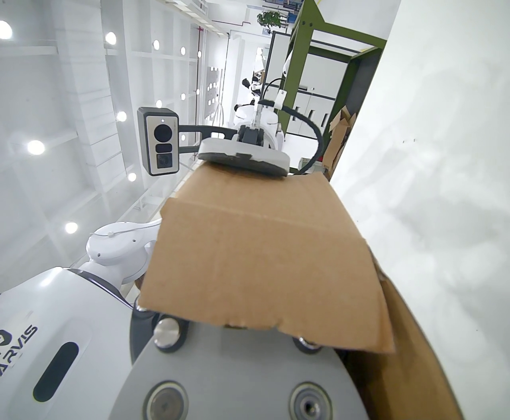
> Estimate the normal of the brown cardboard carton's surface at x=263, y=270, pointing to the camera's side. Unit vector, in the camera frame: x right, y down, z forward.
x=0.12, y=-0.46, z=-0.88
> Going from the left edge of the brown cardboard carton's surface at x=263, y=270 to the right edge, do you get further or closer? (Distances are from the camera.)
Further
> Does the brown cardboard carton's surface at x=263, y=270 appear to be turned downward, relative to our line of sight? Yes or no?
No
